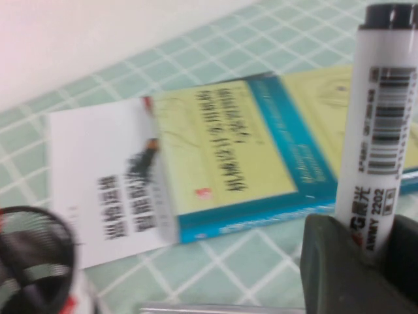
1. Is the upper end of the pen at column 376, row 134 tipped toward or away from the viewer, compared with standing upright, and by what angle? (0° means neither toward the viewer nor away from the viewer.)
Away from the viewer by 29°.
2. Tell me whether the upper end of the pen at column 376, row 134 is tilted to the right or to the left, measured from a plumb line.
To the left.
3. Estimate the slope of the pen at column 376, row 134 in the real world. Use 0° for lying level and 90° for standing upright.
58°.
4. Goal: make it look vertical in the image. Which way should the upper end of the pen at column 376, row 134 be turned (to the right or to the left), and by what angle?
Turn it to the left by 7°.
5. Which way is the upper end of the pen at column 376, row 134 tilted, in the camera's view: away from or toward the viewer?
Toward the viewer.
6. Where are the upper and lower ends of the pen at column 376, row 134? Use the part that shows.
column 392, row 3 and column 360, row 257
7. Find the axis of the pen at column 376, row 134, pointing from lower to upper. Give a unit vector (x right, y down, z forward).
[0.00, -0.96, -0.28]
